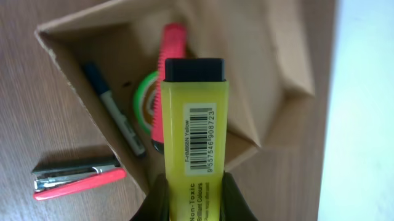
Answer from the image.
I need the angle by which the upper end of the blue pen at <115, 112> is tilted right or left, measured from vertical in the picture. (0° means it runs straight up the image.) 32° left
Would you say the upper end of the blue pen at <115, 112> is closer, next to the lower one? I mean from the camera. Yes
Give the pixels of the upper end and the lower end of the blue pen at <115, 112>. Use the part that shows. <85, 63> and <143, 156>
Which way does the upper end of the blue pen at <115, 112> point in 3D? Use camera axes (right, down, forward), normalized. x=-0.38, y=-0.85, z=-0.36
